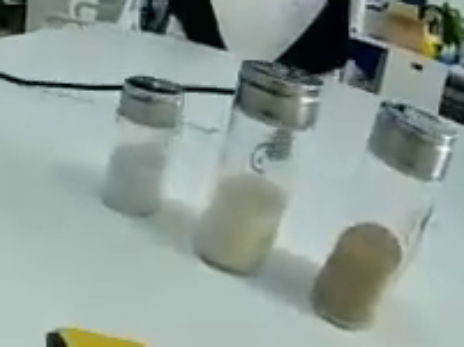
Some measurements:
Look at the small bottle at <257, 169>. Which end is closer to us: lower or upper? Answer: The upper end
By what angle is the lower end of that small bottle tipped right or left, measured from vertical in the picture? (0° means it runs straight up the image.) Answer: 15 degrees left
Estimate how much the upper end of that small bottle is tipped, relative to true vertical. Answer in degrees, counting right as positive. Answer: -1
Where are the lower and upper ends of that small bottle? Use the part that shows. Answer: <225, 270> and <280, 65>
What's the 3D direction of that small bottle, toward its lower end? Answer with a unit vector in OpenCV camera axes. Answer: (-0.24, 0.90, 0.37)
